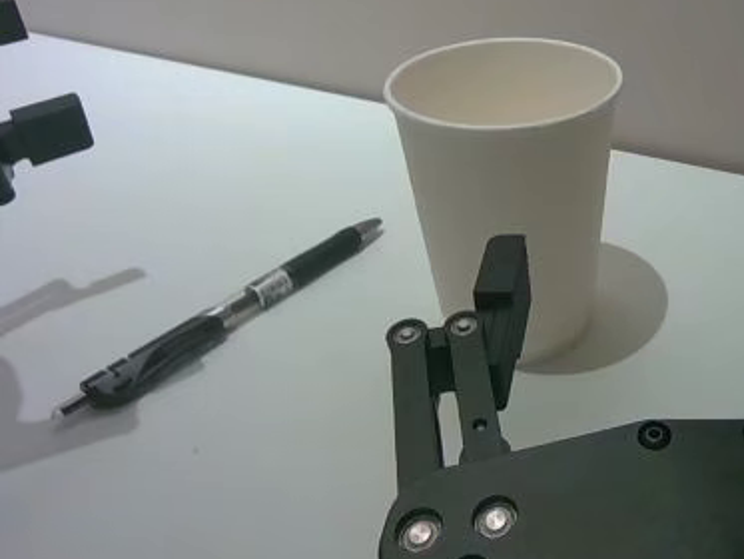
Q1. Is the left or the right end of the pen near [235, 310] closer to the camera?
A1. The left end.

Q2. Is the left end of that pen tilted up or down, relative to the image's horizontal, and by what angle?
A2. 32° down.

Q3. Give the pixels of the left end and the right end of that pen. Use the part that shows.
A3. [56, 422] and [379, 220]

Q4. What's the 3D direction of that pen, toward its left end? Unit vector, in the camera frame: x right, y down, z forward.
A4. x=-0.70, y=0.49, z=-0.51

